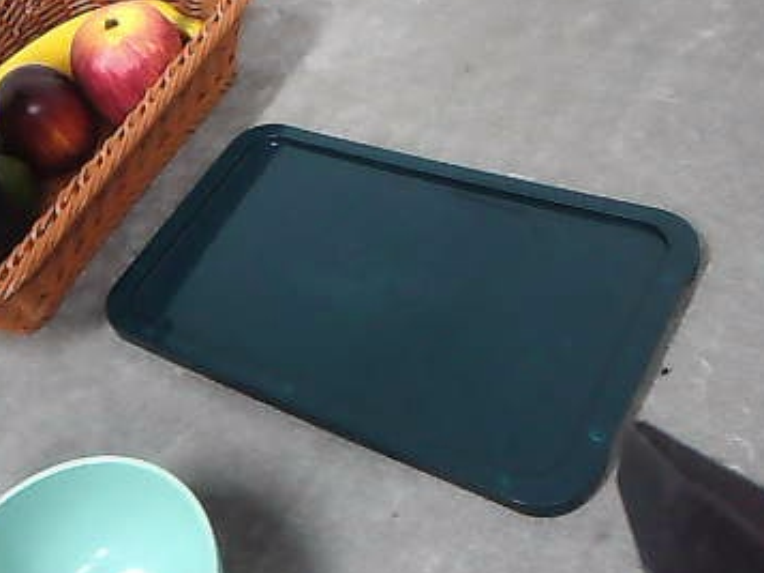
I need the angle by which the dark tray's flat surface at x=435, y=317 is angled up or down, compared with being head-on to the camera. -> Up by 37 deg.
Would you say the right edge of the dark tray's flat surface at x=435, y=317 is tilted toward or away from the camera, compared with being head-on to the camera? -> Toward.
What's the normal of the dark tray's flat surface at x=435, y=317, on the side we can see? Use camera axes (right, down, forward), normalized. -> [-0.19, -0.62, -0.76]
